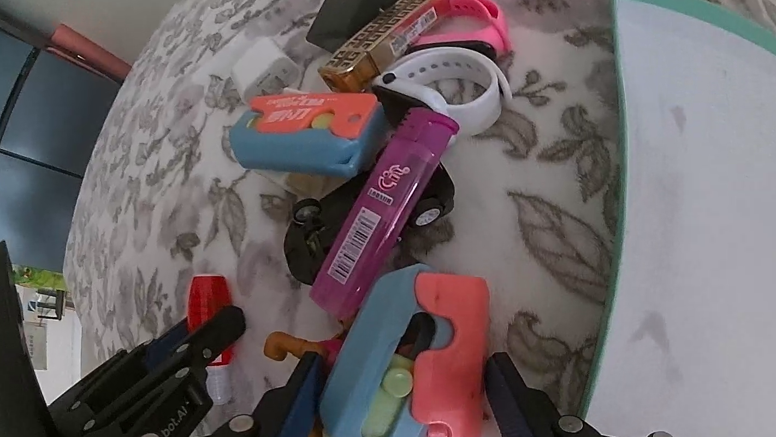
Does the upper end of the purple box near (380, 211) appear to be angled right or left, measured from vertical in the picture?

right

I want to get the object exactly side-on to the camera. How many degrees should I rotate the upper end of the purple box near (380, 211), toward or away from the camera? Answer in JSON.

{"turn": "toward", "degrees": 5}

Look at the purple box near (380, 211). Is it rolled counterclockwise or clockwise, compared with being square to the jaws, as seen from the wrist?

clockwise

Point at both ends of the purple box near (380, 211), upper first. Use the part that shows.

(435, 109) and (327, 314)

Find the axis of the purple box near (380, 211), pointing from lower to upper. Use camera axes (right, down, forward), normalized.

(0.46, -0.89, 0.07)

